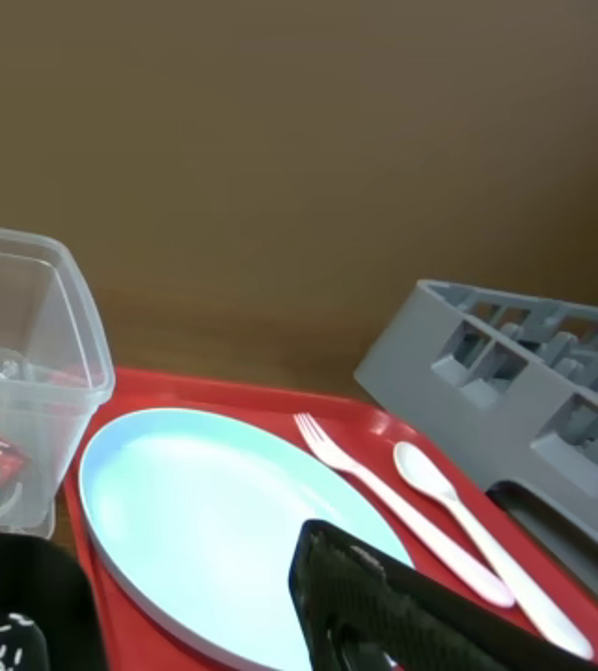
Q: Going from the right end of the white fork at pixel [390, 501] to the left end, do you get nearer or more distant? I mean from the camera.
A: more distant
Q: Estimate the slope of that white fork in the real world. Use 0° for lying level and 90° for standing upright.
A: 6 degrees
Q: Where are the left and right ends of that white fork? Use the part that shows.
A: [293, 418] and [512, 605]
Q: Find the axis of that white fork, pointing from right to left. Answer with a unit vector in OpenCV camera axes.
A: x=-0.64, y=-0.48, z=0.60
